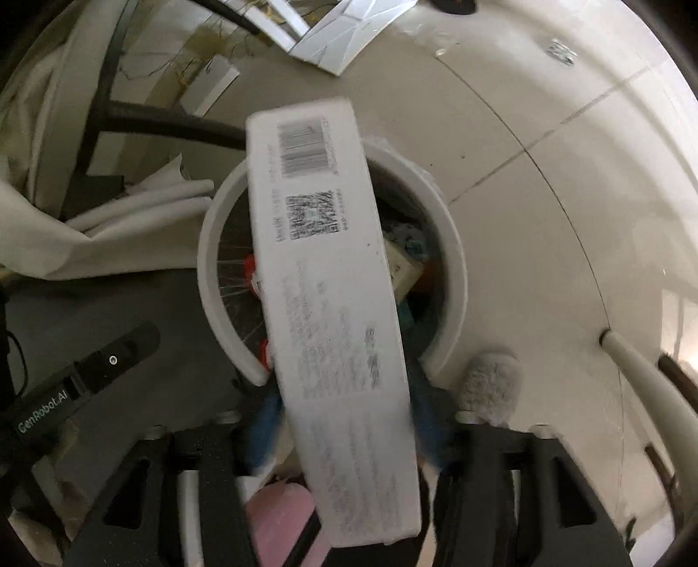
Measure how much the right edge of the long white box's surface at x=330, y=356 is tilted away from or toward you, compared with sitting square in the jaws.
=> away by 3 degrees
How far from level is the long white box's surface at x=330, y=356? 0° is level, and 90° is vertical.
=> 25 degrees
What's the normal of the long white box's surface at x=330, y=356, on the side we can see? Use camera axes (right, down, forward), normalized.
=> (0.06, -0.02, -1.00)
